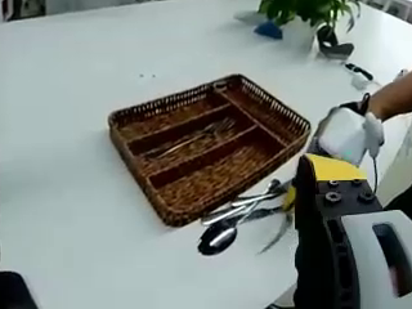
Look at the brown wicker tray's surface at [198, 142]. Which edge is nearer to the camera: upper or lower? lower
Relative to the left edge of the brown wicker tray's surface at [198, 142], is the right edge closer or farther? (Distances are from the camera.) farther
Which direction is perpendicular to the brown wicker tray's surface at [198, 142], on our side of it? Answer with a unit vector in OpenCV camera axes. x=0.16, y=-0.62, z=-0.77
